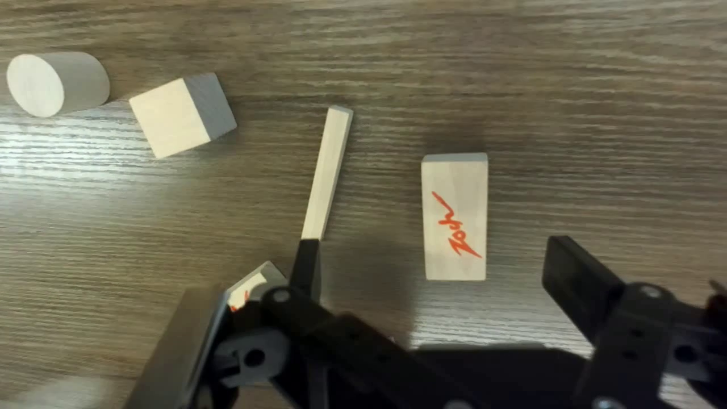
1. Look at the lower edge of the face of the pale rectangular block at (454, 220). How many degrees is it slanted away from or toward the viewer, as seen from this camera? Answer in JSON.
{"direction": "away", "degrees": 22}
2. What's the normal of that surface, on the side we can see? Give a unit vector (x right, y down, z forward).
[-0.14, 0.34, -0.93]
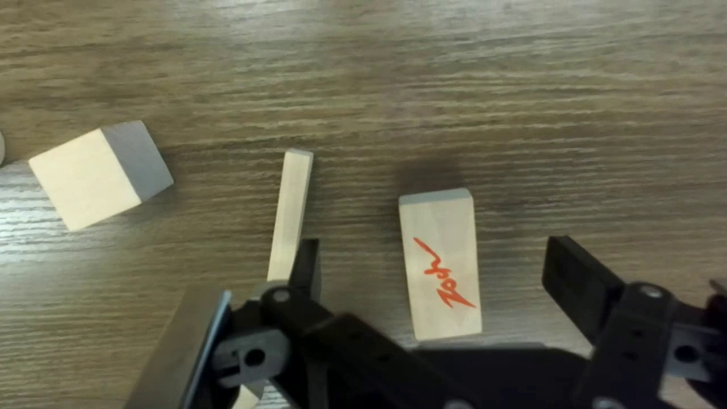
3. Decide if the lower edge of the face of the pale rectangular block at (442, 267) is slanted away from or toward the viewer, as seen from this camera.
Away
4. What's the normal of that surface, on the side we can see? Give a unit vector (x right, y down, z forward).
[0.02, 0.24, -0.97]
